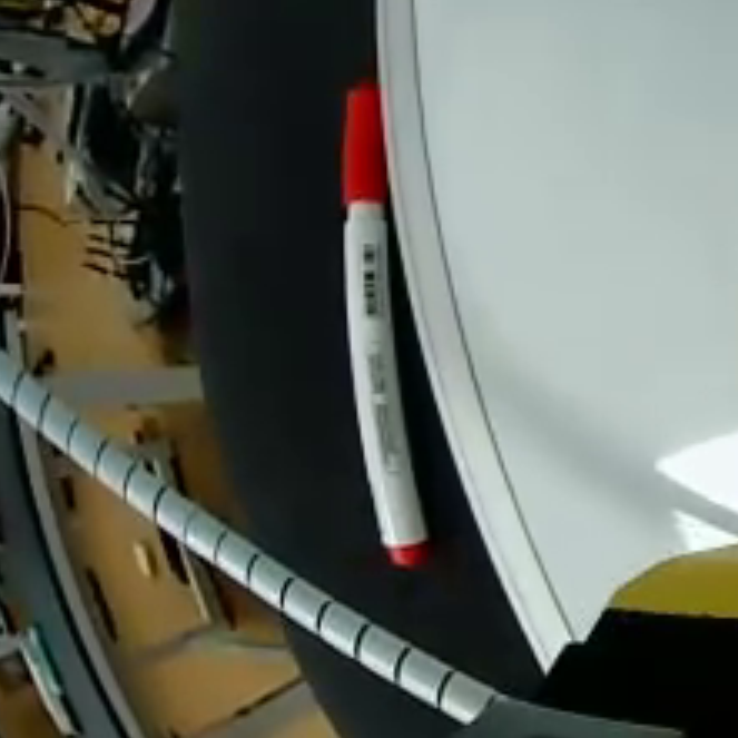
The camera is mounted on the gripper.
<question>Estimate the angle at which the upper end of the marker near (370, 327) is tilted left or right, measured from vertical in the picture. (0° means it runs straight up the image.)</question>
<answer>5° left</answer>
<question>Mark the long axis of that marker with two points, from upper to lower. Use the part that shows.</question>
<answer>(372, 85) and (411, 566)</answer>
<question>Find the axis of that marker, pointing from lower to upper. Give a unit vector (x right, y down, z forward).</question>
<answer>[-0.09, -1.00, -0.02]</answer>
